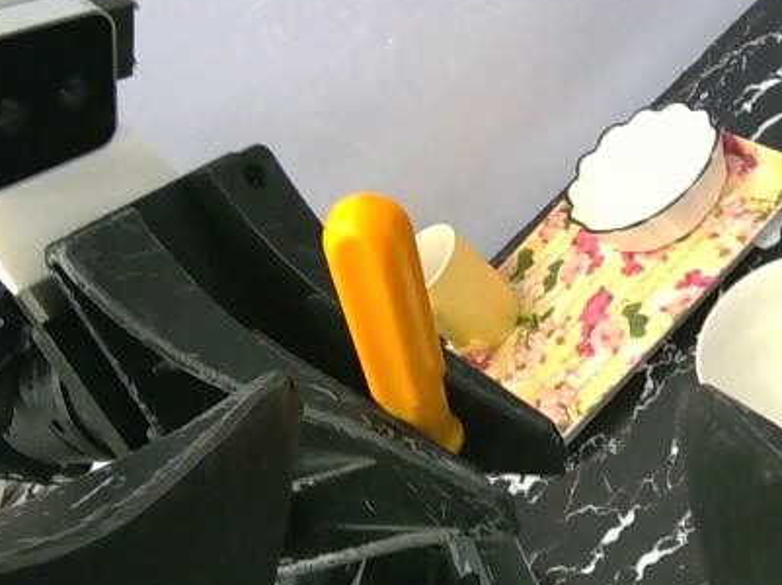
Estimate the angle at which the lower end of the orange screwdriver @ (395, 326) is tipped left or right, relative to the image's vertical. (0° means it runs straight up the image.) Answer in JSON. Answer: {"direction": "right", "degrees": 18}
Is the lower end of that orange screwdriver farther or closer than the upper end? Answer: Farther
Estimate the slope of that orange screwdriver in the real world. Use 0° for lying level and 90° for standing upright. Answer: 60 degrees
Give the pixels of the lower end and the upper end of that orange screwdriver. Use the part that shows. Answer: (439, 457) and (351, 195)
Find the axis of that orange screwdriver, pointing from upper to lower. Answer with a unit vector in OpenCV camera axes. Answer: [0.23, 0.73, 0.65]
